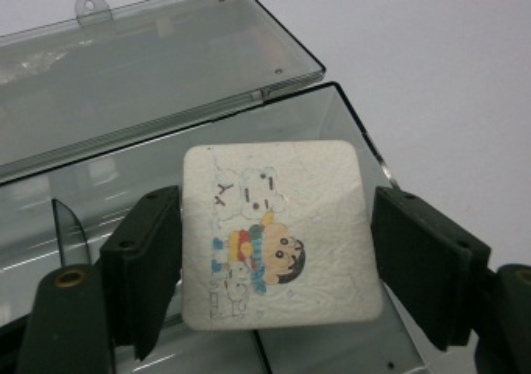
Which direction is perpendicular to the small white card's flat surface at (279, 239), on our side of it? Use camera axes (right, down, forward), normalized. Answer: [0.05, -0.29, -0.96]
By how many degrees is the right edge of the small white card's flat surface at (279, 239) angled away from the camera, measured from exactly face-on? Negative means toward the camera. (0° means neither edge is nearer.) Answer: 5
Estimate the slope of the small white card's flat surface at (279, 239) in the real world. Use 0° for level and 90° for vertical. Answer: 8°.
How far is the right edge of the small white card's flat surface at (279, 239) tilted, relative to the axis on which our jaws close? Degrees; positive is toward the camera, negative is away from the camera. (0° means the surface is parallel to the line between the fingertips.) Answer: 0
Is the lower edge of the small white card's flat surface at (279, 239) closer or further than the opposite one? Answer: Closer.
